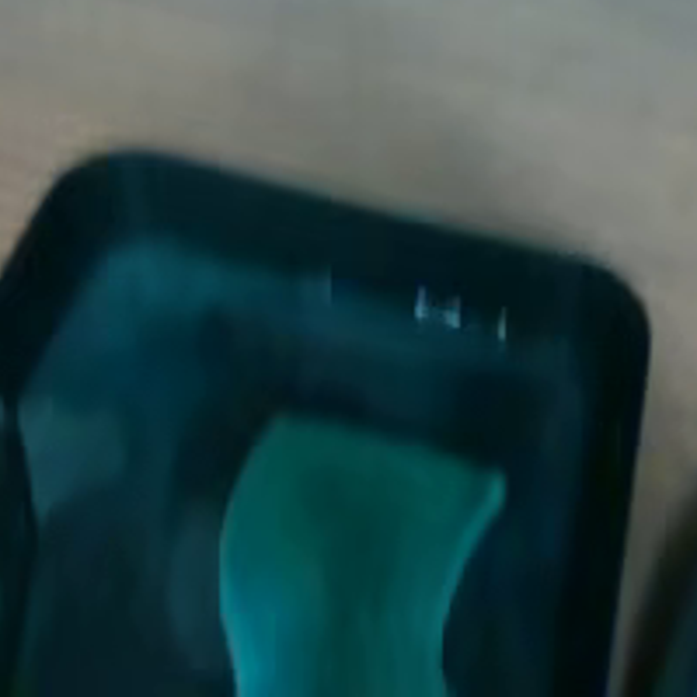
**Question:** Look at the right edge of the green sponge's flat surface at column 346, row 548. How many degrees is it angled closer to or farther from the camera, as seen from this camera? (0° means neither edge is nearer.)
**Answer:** 0°

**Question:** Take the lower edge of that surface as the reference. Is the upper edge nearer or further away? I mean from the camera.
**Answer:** further away

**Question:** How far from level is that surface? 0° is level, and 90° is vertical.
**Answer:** 6°

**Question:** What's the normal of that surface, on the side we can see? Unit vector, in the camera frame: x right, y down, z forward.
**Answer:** x=-0.01, y=-0.39, z=-0.92

